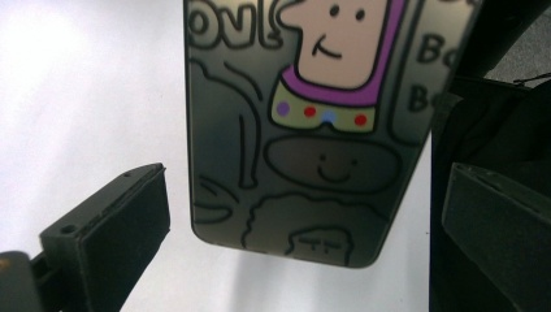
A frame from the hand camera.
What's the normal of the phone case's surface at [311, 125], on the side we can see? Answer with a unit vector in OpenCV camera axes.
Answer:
[-0.13, 0.45, -0.89]
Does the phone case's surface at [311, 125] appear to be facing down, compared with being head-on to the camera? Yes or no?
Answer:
yes
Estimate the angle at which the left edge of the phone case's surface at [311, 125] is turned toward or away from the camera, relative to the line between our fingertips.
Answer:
7 deg away
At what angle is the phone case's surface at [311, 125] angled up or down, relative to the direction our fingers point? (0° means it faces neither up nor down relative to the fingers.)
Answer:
9 deg down
